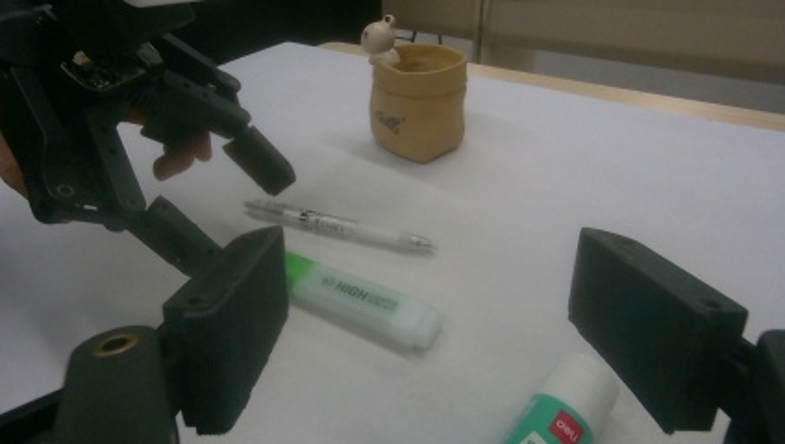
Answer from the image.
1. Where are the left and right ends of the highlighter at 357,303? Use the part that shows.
279,270 and 436,336
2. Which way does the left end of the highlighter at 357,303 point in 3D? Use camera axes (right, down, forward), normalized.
x=-0.88, y=-0.27, z=0.40
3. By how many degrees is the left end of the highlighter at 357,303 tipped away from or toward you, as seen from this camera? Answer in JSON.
{"direction": "away", "degrees": 25}
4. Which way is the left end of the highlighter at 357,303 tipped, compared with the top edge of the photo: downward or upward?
Up.
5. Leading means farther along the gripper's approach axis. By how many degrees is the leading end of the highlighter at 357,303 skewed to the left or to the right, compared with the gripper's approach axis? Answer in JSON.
{"direction": "left", "degrees": 62}
